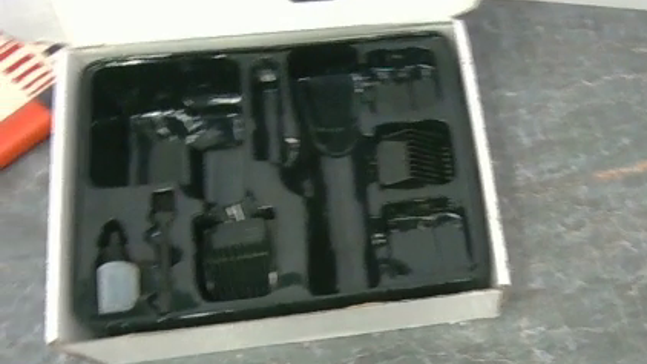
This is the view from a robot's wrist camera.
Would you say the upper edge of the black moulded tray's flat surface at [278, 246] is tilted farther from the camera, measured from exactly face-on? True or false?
True.
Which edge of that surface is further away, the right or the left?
The left edge.
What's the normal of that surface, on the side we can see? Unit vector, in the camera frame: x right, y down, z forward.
x=-0.14, y=-0.54, z=-0.83
